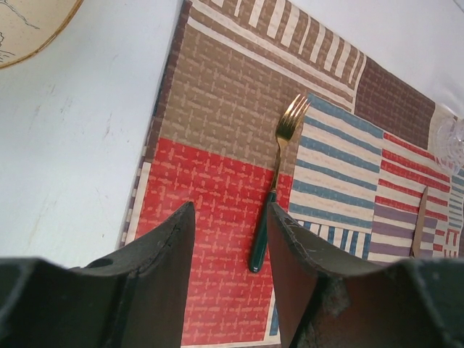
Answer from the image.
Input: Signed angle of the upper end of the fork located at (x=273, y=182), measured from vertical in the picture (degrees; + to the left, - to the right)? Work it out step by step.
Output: Ends: upper (x=294, y=93); lower (x=251, y=271)
Result: -14
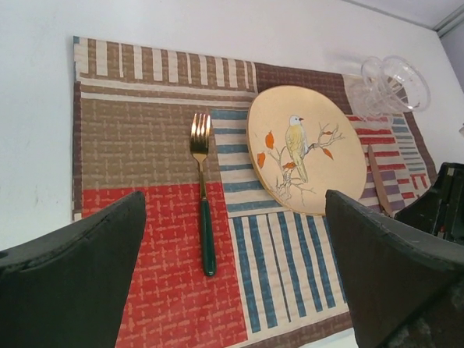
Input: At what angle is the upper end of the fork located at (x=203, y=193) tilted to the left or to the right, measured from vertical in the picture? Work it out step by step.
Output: Ends: upper (x=196, y=113); lower (x=210, y=276)
Result: Left by 5°
